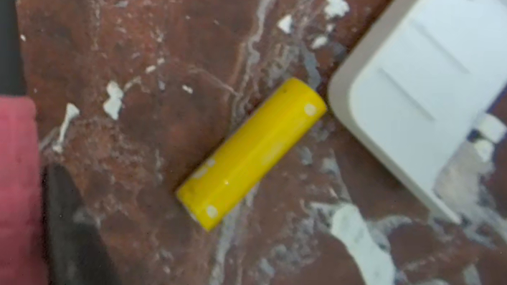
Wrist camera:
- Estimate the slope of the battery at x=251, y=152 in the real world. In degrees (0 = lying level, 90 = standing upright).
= 0 deg
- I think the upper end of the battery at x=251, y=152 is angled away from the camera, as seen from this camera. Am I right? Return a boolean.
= true
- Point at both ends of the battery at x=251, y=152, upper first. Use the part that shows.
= x=311, y=89 and x=191, y=215
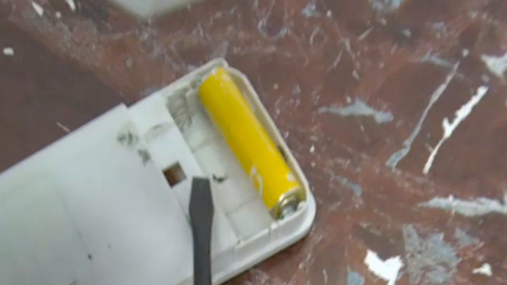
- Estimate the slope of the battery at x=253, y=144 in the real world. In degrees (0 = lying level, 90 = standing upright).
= 2 deg
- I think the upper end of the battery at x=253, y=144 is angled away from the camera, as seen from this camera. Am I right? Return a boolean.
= true
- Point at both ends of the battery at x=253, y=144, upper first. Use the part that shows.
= x=208, y=74 and x=294, y=208
